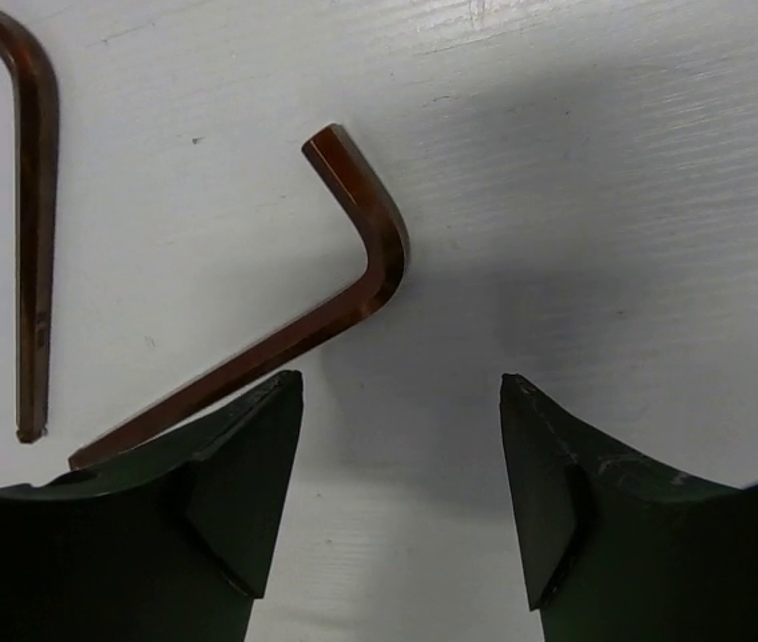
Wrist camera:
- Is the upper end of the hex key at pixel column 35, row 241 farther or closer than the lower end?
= closer
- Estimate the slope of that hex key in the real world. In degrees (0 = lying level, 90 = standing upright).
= 0°
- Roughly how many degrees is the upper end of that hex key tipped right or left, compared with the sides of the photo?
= 1° right
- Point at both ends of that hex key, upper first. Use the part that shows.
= column 38, row 24 and column 32, row 442
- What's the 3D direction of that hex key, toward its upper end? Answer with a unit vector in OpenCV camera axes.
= [0.35, -0.77, -0.53]
